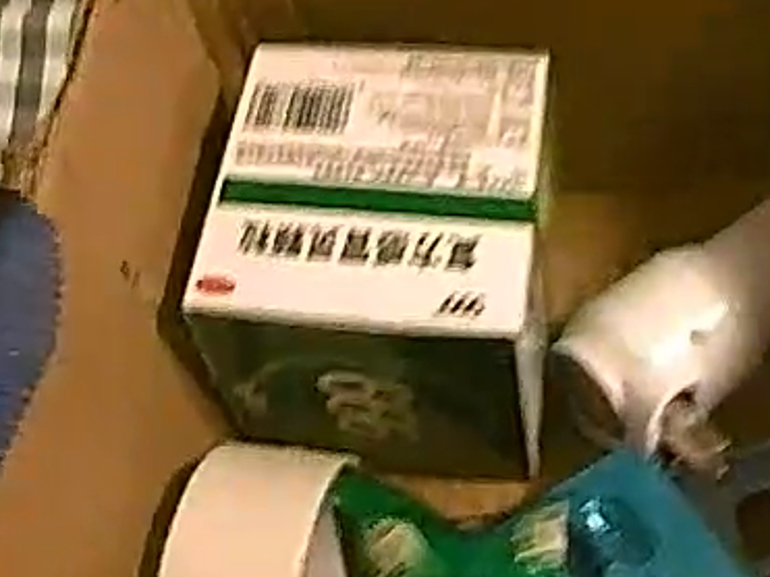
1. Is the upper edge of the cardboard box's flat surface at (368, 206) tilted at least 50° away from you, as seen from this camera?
Nope
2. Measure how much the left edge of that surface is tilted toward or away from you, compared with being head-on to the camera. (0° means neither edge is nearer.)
Away by 9°
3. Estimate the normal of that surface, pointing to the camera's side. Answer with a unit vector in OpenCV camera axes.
[-0.13, -0.47, -0.87]
